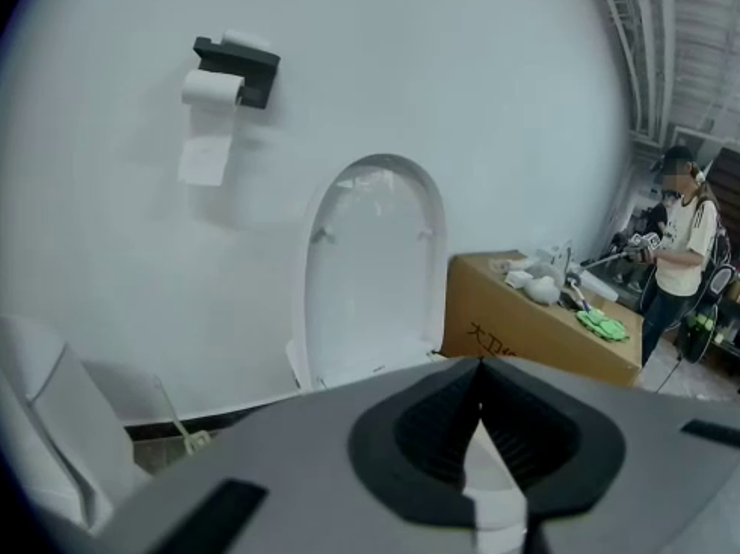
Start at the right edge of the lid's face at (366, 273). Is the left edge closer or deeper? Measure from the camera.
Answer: Closer.
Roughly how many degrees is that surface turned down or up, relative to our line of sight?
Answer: Down by 19 degrees.
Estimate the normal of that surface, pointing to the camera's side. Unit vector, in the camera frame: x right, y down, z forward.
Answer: [0.49, 0.30, -0.82]
